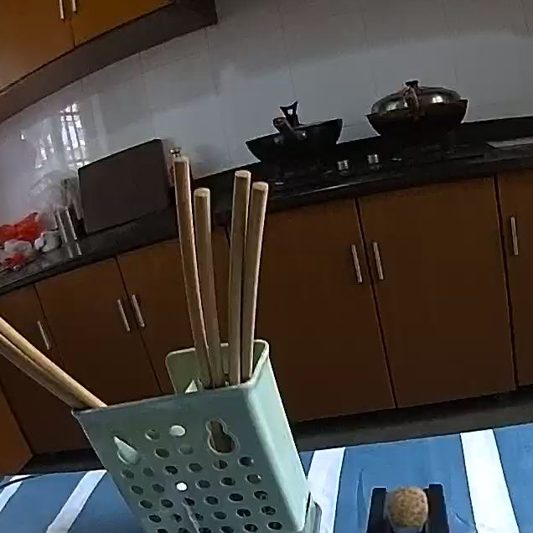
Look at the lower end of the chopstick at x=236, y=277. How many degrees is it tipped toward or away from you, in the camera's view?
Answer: 36 degrees away from me
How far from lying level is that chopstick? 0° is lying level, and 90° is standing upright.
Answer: 63 degrees
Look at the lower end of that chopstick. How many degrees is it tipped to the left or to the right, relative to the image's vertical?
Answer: 2 degrees to the left
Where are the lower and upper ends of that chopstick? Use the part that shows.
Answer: x=235, y=384 and x=242, y=170
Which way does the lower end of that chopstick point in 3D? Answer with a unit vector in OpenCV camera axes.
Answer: (-0.06, 0.84, 0.55)
